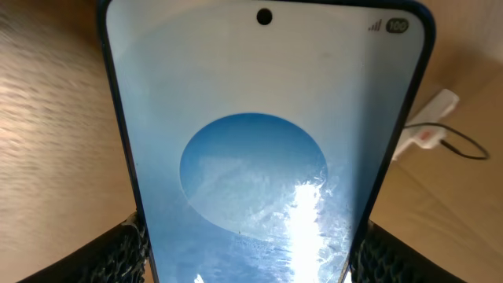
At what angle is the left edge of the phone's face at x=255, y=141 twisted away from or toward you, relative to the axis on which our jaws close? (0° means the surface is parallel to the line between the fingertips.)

away by 2 degrees

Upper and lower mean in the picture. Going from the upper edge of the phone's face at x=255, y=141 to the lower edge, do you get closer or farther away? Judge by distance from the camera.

farther away

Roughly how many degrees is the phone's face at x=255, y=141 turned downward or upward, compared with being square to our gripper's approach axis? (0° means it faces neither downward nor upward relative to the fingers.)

0 degrees

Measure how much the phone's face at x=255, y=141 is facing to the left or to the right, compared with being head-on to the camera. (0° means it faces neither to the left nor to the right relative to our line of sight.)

left by 2 degrees

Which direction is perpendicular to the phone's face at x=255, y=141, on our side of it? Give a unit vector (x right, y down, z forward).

(-0.05, 0.45, -0.89)

